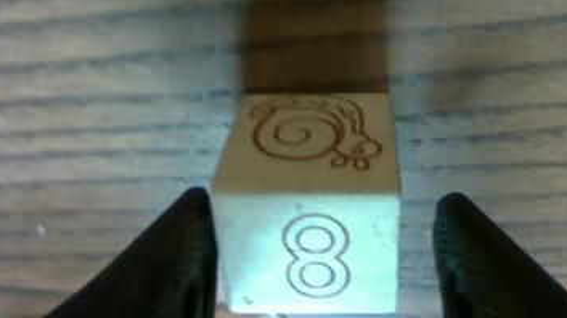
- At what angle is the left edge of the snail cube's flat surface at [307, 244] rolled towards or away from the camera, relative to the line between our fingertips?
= Away from the camera by 1°.
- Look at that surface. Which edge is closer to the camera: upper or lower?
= The upper edge.
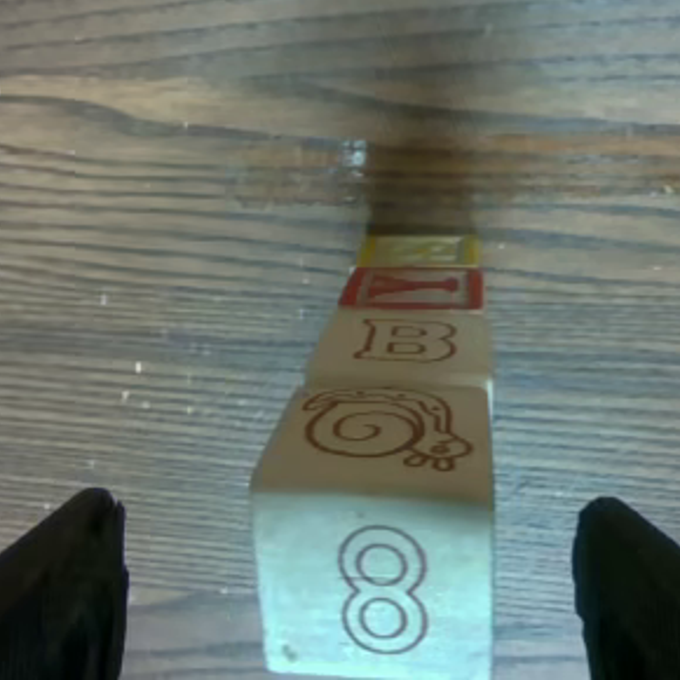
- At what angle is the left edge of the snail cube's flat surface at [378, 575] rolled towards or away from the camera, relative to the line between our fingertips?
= Away from the camera by 8°.
